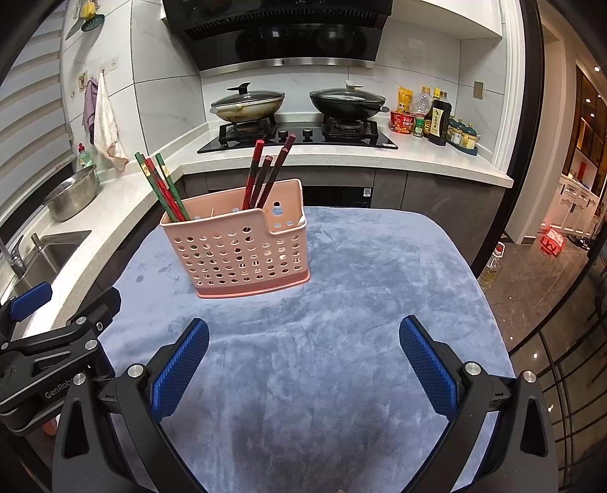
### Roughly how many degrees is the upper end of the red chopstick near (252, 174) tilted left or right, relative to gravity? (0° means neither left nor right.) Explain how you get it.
Ends: upper (260, 139); lower (244, 210)
Axis, lower to upper (right, down, forward): [0.31, -0.66, -0.69]
Up: [-0.05, -0.76, -0.64]
Result: 19° right

